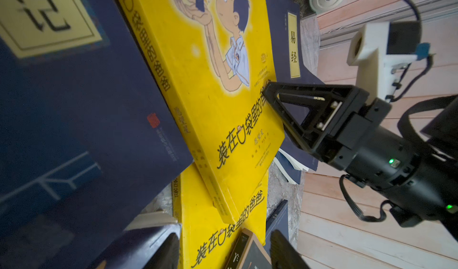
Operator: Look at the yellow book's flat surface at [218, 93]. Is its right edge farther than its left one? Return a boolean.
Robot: True
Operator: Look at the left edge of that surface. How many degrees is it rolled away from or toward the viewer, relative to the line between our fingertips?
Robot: 47° toward.
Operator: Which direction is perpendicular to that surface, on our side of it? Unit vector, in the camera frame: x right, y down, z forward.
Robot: (0.75, 0.03, -0.66)
